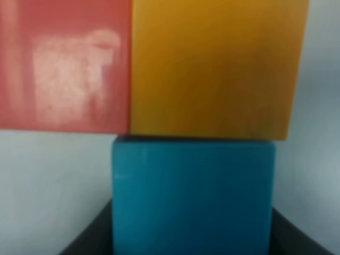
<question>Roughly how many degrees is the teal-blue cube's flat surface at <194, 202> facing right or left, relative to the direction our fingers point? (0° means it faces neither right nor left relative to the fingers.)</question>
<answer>0°.</answer>
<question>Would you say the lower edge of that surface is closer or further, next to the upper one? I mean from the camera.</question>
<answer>Further.</answer>
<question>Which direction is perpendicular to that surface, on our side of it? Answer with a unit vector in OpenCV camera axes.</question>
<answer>(0.03, 0.21, -0.98)</answer>
